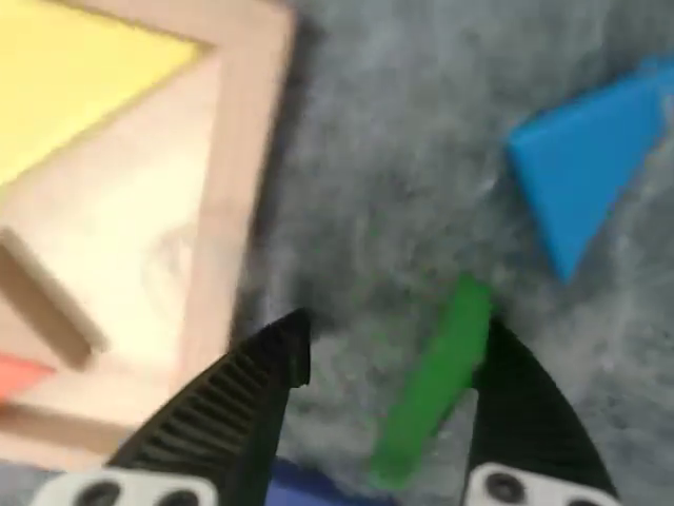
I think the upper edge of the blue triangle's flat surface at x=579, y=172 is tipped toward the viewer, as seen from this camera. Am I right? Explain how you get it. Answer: Normal (right, down, forward): [-0.05, 0.44, -0.90]
Result: Yes
